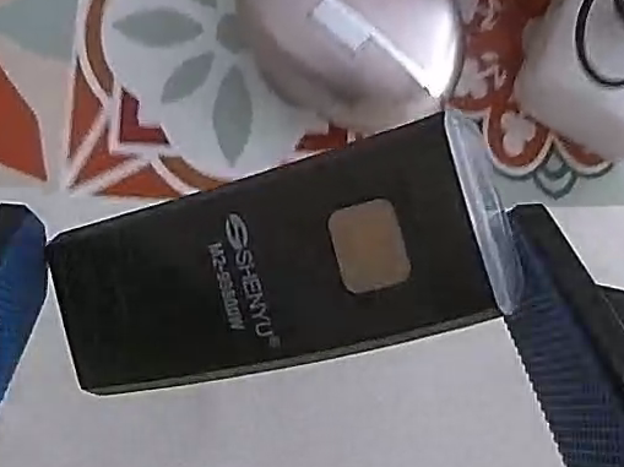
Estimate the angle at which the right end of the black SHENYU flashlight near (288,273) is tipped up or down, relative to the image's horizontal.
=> Up by 17 degrees
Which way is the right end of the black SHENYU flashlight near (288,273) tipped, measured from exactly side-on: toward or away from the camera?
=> Toward the camera
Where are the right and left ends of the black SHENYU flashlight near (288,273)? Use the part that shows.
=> (508,199) and (64,331)
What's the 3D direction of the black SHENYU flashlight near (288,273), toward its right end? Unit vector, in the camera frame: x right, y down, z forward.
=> x=0.93, y=-0.30, z=-0.24
